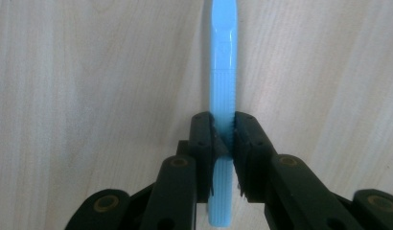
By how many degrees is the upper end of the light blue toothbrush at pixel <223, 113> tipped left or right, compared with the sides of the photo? 0°
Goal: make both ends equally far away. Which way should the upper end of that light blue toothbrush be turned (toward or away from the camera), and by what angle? turn it away from the camera by 13°
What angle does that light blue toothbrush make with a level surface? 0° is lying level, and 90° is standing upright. 3°
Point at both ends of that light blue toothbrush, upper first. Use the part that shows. <224, 0> and <222, 226>
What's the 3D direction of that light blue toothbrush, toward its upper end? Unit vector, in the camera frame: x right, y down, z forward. [-0.02, -0.98, -0.18]
